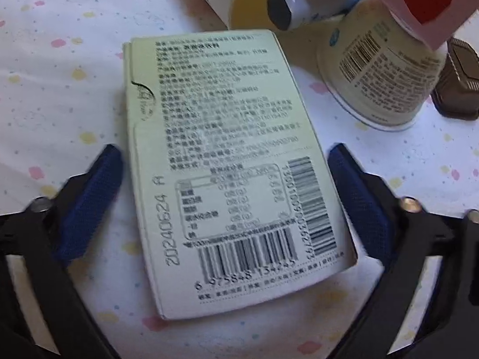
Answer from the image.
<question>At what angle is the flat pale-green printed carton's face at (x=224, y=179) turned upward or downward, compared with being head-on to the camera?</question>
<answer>11° up</answer>
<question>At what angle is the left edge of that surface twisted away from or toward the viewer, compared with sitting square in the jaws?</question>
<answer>6° toward</answer>
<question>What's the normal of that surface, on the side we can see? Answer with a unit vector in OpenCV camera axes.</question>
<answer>(0.18, -0.19, -0.97)</answer>
